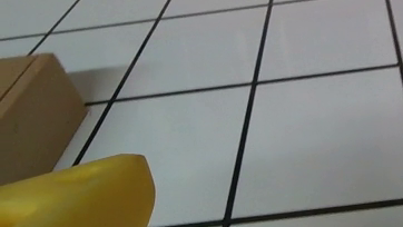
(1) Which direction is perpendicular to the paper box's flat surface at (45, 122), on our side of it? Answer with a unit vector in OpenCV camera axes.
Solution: [0.94, -0.08, -0.33]
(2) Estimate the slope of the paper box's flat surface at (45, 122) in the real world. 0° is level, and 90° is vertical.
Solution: 88 degrees
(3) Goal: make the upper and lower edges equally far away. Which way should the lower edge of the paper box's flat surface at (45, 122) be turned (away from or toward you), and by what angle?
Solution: Turn it 5 degrees away from me
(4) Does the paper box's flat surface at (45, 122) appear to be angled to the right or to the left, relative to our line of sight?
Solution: To the right
